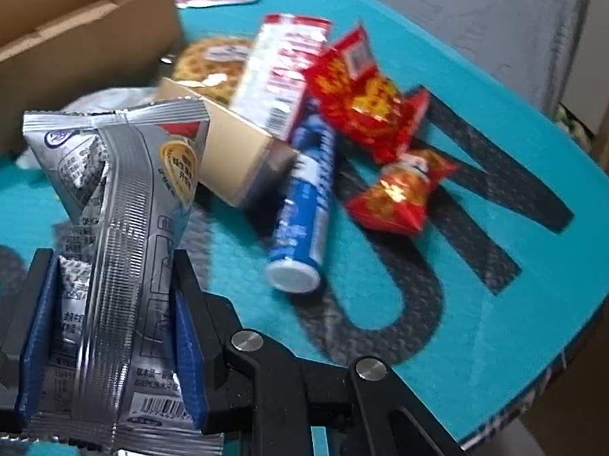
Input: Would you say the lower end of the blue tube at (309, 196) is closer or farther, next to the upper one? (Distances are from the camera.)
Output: Closer
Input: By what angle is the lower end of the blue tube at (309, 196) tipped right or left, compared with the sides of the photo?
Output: Left by 9°
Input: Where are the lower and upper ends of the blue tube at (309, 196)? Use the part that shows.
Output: (290, 295) and (320, 97)
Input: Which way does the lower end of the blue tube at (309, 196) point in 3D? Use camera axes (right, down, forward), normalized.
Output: (-0.14, 0.82, -0.56)
